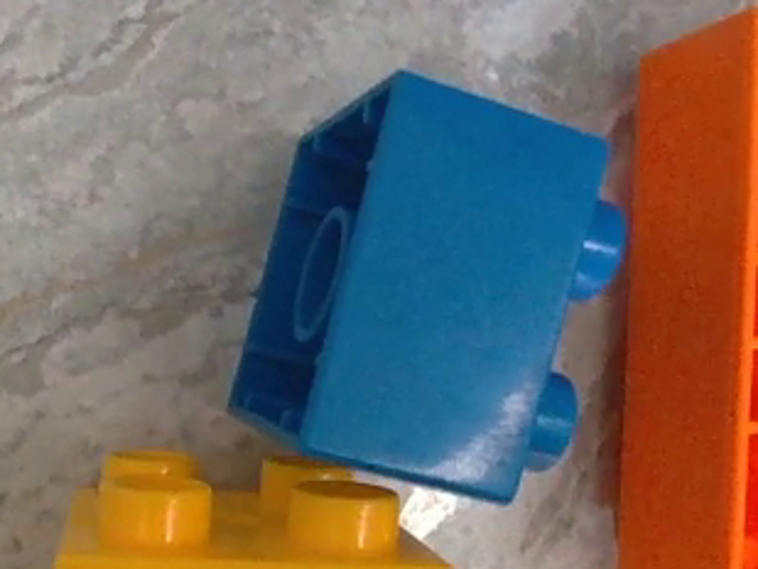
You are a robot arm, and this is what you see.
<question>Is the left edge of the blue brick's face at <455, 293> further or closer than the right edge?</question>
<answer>closer</answer>
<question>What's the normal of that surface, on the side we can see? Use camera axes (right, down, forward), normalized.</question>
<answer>[0.23, -0.07, -0.97]</answer>
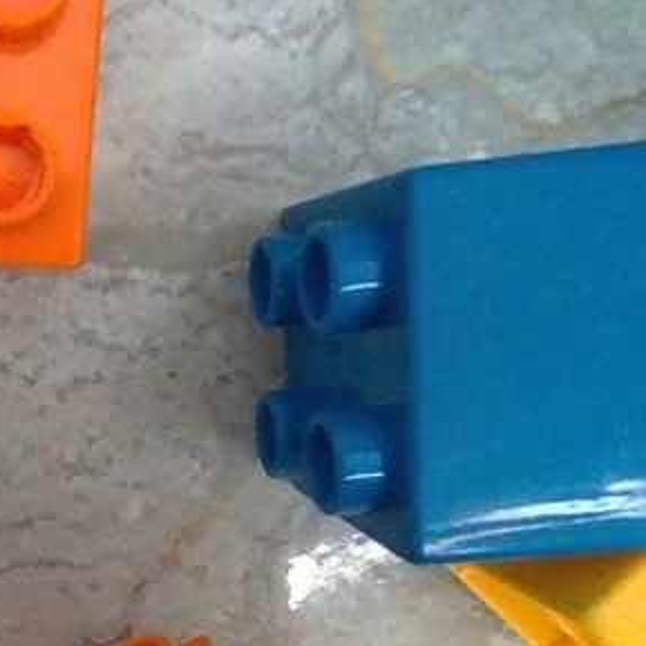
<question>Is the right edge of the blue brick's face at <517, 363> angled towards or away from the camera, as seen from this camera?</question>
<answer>away from the camera</answer>
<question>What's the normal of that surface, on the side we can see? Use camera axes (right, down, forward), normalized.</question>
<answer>[0.31, 0.04, -0.95]</answer>
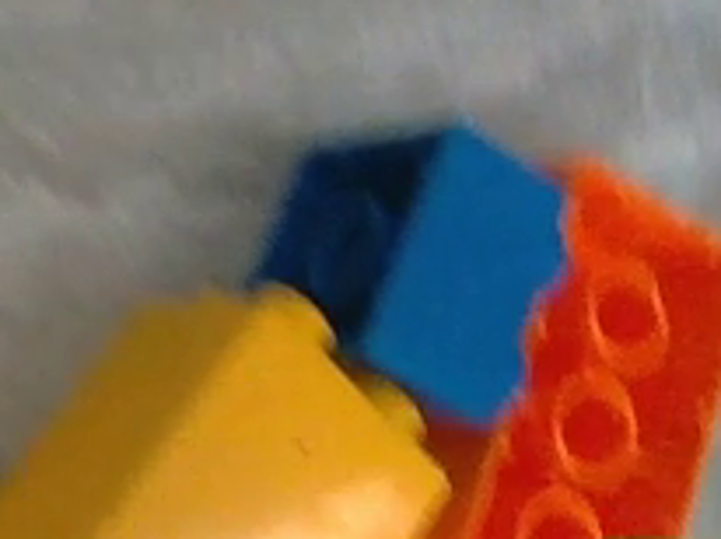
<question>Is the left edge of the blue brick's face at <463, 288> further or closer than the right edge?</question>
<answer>closer</answer>
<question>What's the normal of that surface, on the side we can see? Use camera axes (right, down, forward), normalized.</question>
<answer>[0.60, 0.02, -0.80]</answer>
